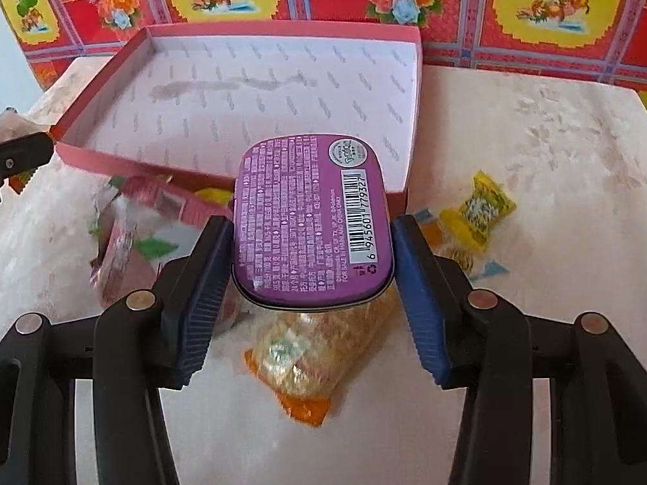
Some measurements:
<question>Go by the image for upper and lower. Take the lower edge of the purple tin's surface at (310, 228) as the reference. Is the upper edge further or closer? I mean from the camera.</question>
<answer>further</answer>
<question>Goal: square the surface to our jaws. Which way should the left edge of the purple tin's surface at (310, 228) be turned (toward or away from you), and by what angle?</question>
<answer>turn it 3° toward me</answer>
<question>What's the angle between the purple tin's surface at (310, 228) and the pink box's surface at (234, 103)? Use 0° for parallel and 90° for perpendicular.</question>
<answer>9°</answer>
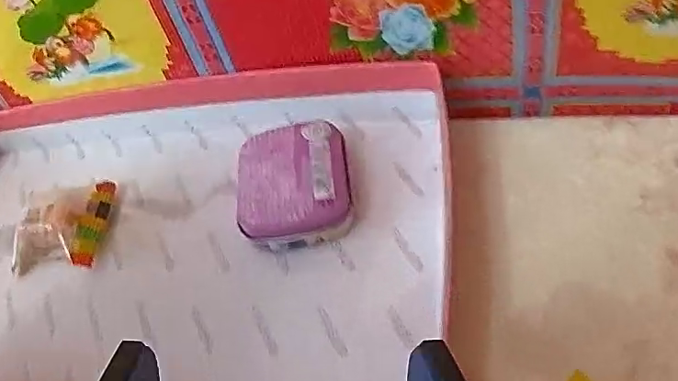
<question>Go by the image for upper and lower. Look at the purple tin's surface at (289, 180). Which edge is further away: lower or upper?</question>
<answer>upper</answer>
